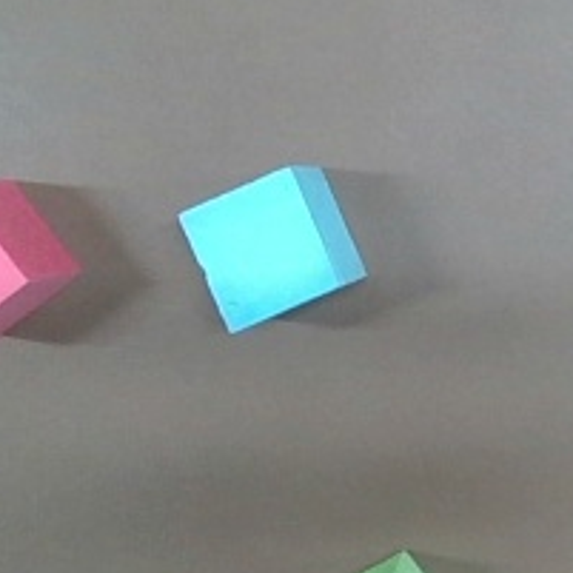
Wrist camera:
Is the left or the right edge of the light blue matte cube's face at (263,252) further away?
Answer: The left edge.
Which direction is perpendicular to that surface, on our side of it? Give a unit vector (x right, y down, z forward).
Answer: x=-0.29, y=0.11, z=-0.95
